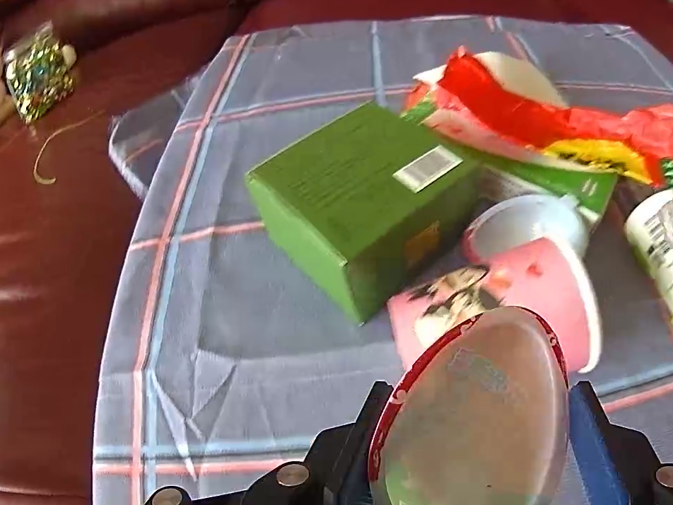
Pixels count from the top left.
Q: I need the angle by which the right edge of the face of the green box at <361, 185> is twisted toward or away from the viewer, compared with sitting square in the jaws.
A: Away by 5 degrees
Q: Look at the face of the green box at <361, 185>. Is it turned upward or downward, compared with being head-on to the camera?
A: Up
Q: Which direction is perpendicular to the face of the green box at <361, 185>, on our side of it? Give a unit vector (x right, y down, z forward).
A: [-0.16, -0.60, -0.78]
